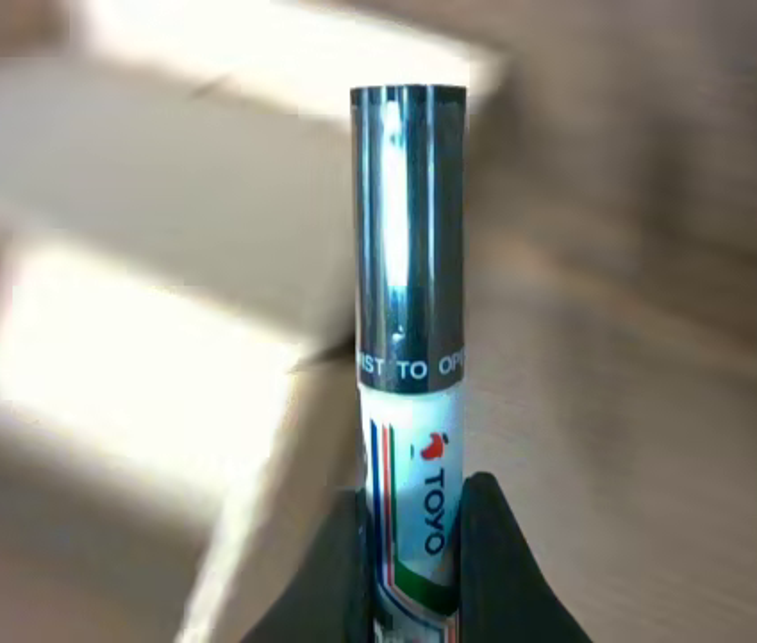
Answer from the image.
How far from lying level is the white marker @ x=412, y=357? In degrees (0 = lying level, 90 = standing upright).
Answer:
15°
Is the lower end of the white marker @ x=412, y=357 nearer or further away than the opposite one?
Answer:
further away
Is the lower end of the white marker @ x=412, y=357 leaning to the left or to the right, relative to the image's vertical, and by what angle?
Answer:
0°
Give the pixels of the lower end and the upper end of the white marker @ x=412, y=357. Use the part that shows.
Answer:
x=415, y=642 and x=410, y=87
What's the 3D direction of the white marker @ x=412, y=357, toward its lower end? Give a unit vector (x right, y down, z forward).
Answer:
x=0.02, y=0.98, z=0.18
